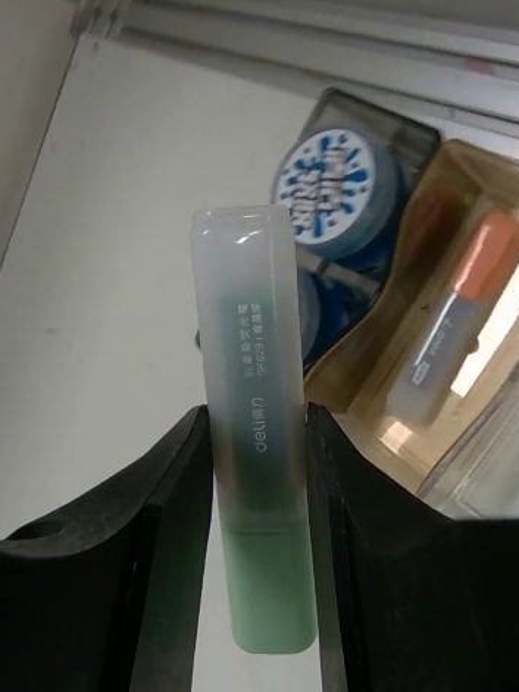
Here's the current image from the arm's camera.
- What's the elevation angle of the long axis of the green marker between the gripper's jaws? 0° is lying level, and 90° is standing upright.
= 17°
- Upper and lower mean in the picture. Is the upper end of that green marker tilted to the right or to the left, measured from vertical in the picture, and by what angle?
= 4° to the left
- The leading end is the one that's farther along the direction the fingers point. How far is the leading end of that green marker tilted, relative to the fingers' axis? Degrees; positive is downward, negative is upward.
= -52
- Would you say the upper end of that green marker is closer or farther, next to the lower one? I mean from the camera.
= closer
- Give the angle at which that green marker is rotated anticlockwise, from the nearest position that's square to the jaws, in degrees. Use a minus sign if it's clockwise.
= 3
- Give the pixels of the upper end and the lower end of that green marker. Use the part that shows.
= 240,207 and 274,655
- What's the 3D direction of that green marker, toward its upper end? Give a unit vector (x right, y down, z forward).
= [-0.07, -0.98, -0.21]
